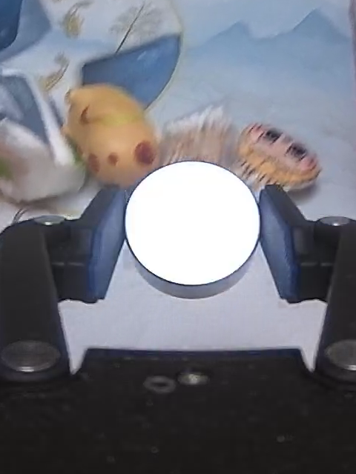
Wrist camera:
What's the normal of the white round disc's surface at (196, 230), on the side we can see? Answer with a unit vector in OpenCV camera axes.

(-0.05, -0.43, -0.90)

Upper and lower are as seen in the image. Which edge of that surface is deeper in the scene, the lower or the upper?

upper

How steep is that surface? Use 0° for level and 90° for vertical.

4°

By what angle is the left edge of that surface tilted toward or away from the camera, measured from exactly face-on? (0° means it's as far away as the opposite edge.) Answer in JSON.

{"direction": "away", "degrees": 1}

